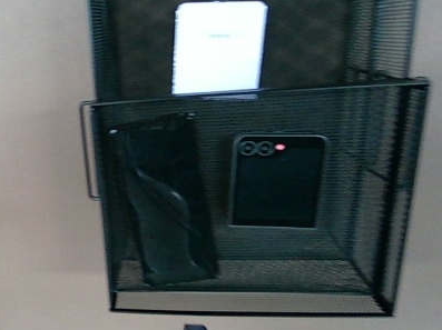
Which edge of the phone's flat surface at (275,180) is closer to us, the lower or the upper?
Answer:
upper
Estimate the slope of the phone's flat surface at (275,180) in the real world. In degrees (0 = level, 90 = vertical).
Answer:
3 degrees
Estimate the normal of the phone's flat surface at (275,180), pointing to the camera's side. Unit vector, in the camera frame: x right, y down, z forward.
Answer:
[0.07, 0.33, -0.94]
